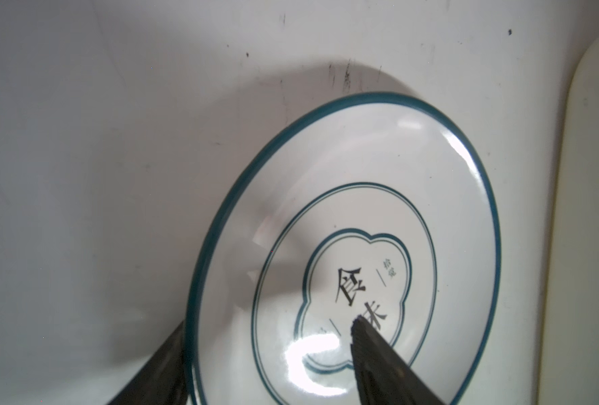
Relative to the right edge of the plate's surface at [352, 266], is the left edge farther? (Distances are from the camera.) No.
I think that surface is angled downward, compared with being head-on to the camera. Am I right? Yes.
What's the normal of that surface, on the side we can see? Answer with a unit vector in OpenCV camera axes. x=0.45, y=0.15, z=-0.88
